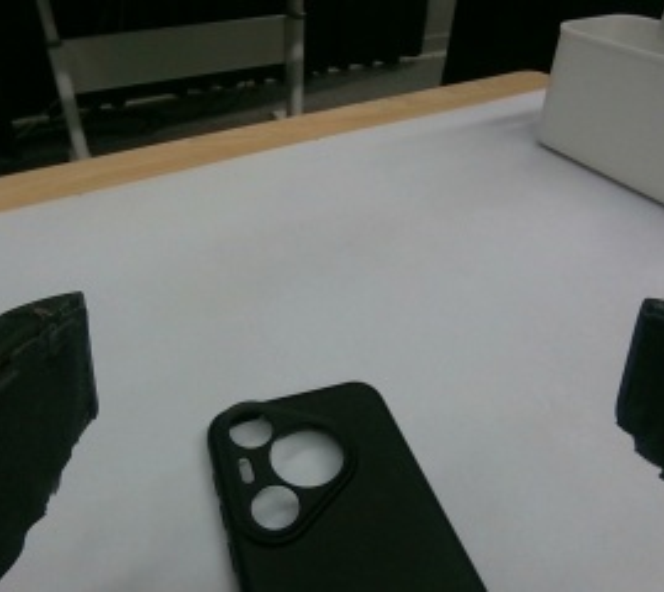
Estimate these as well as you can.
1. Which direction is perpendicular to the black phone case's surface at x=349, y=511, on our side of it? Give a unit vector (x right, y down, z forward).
(0.06, -0.77, -0.64)
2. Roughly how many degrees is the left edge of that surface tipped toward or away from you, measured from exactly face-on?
Toward by 6 deg.
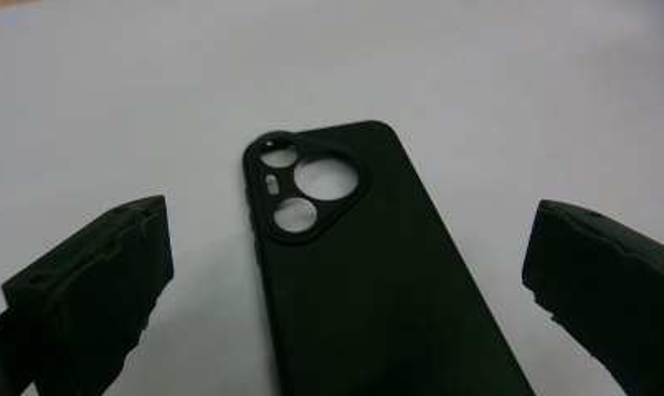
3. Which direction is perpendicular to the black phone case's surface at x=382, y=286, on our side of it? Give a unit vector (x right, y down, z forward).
(0.05, -0.60, -0.80)
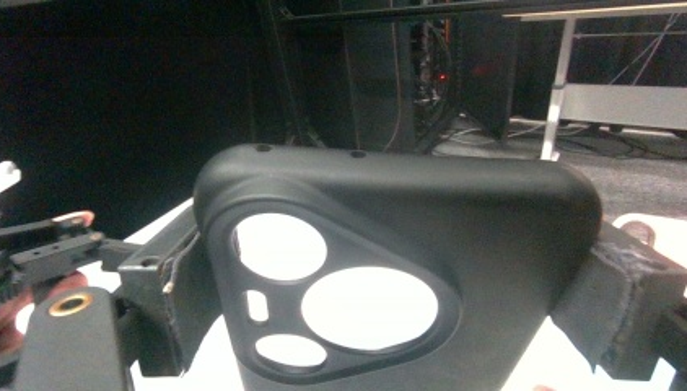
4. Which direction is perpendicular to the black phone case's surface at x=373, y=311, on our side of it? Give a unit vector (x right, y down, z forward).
(-0.04, 0.46, -0.89)
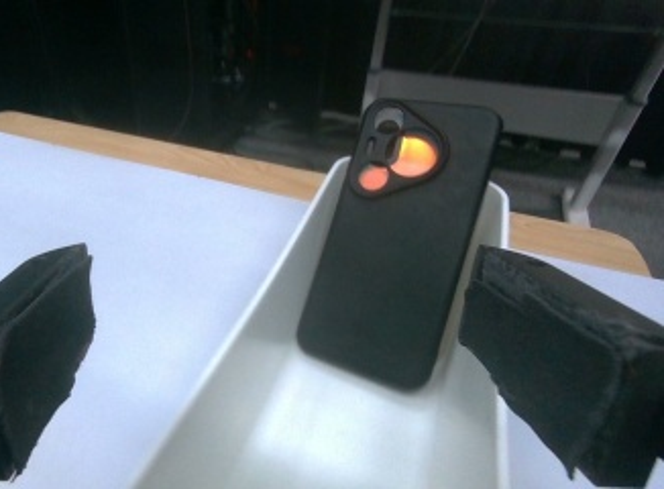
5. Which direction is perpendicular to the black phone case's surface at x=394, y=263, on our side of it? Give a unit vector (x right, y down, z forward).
(-0.16, -0.15, -0.98)
